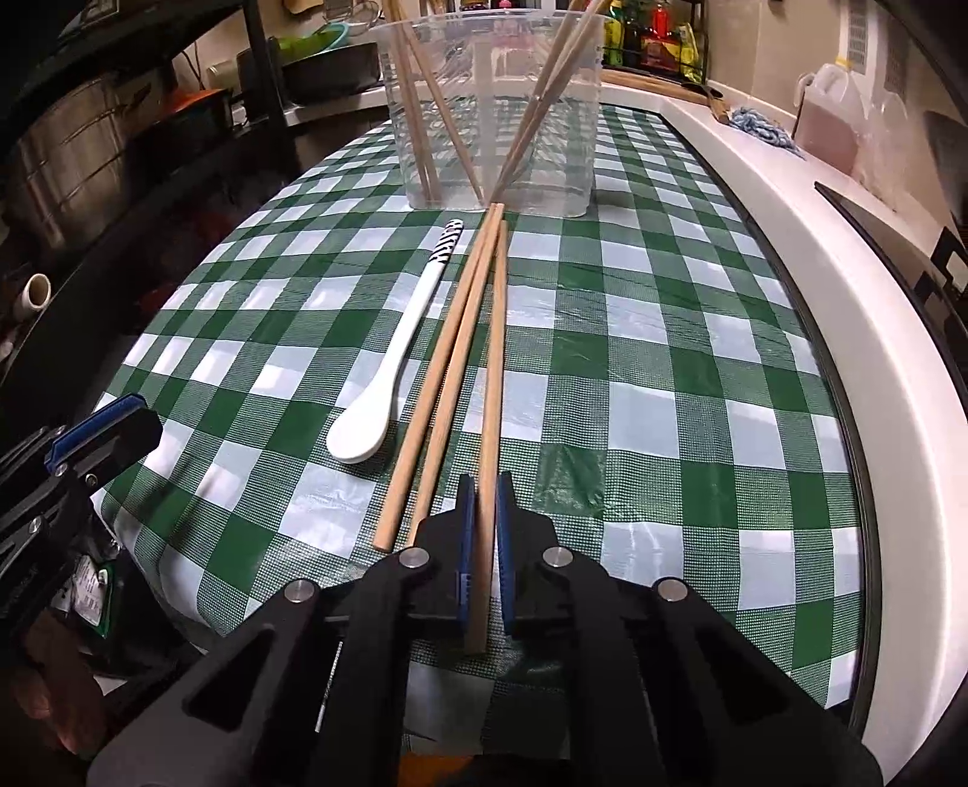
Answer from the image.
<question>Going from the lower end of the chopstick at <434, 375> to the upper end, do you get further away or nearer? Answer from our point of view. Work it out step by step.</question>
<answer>Ends: upper <494, 202>; lower <382, 551>
Axis, lower to upper (right, down, forward): x=0.17, y=-0.81, z=0.57
Result: Further away</answer>
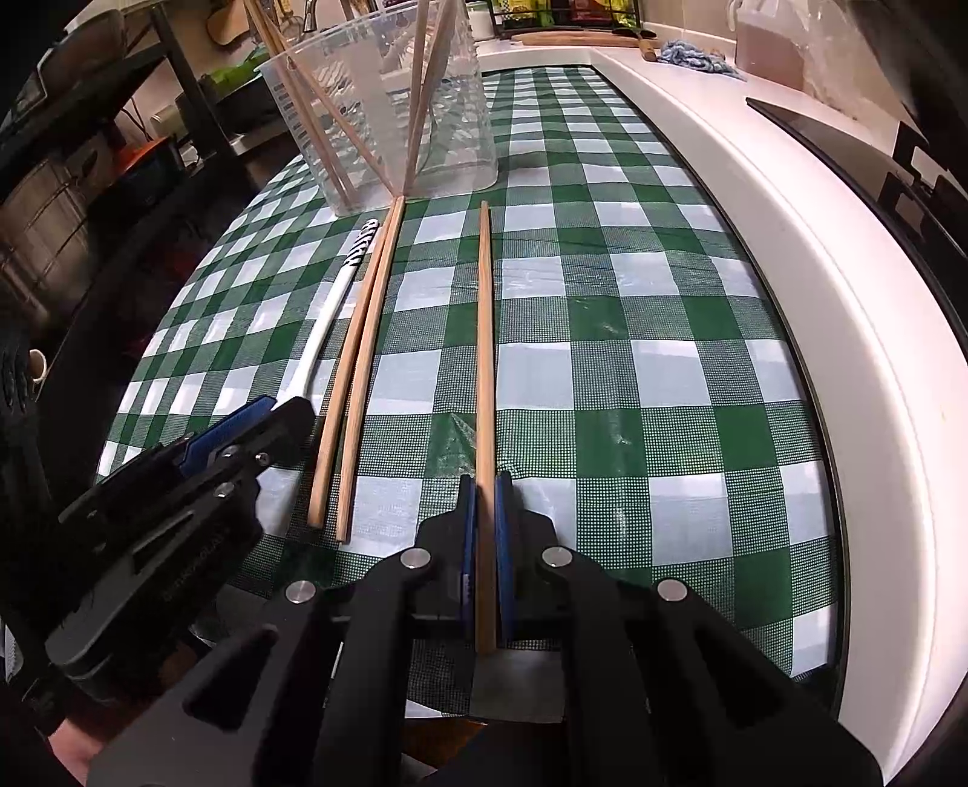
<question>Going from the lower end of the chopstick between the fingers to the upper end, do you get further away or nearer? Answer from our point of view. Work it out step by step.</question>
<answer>Ends: upper <485, 201>; lower <485, 653>
Axis, lower to upper (right, down, forward): x=0.00, y=-0.84, z=0.54
Result: Further away</answer>
